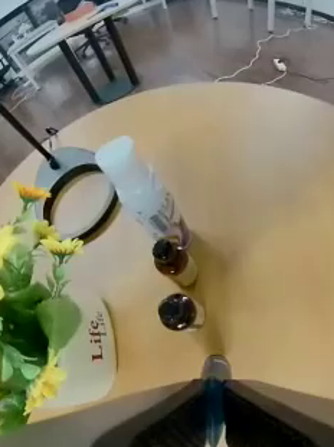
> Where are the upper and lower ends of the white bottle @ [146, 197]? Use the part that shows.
[105, 143] and [185, 246]
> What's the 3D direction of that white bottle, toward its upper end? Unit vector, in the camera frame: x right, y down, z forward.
(-0.42, -0.53, -0.74)
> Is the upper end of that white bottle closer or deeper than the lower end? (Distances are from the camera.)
Closer
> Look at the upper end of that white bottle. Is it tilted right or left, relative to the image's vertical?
Left
